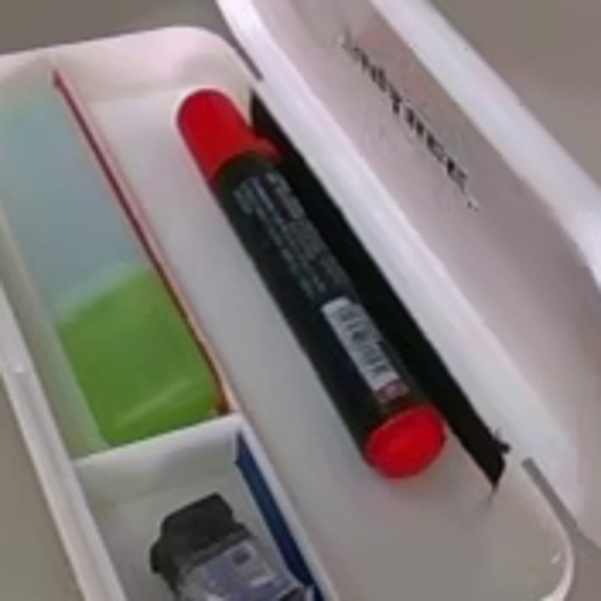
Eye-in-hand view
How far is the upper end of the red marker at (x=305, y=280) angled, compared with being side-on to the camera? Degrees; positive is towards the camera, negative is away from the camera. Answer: -41
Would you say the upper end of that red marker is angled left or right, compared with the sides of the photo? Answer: left
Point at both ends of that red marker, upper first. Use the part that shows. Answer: (x=193, y=94) and (x=420, y=471)
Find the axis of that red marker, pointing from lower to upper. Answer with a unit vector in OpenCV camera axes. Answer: x=-0.40, y=-0.67, z=0.63
